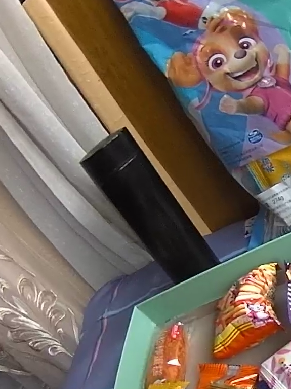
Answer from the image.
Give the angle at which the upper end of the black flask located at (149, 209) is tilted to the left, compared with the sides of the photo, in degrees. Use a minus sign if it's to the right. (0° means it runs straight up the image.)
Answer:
37
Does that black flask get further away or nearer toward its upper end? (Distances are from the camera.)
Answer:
Nearer.
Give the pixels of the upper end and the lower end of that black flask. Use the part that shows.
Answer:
(100, 141) and (201, 276)
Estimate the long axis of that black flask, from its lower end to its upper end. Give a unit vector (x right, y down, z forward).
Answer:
(-0.58, -0.77, -0.26)
